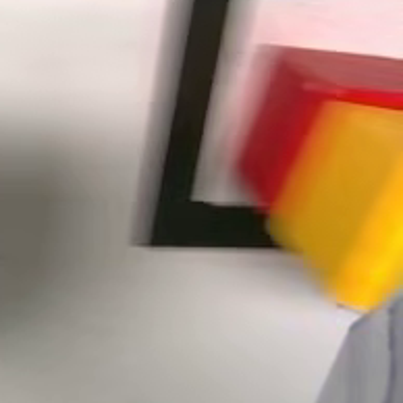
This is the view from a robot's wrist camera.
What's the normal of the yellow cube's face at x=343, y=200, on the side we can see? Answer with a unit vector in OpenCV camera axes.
[-0.90, -0.13, -0.41]
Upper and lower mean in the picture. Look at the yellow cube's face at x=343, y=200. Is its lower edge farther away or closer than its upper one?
closer
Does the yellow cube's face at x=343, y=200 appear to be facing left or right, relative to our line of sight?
left
